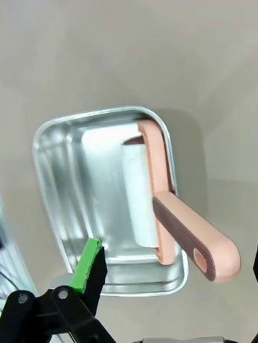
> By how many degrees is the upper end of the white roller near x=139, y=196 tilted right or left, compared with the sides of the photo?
left by 8 degrees
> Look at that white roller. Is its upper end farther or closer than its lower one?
closer
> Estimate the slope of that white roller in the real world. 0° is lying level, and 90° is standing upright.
1 degree
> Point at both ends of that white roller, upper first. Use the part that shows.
x=133, y=143 and x=147, y=248
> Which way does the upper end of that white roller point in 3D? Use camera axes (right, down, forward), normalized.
x=-0.13, y=-0.97, z=-0.22
